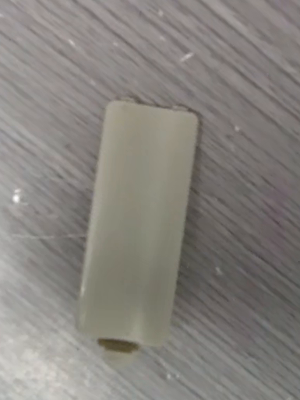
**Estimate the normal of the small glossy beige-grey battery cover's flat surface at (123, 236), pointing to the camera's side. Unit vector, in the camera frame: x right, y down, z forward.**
[-0.09, 0.07, -0.99]

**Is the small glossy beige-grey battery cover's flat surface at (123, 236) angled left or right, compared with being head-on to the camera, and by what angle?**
Left by 8°

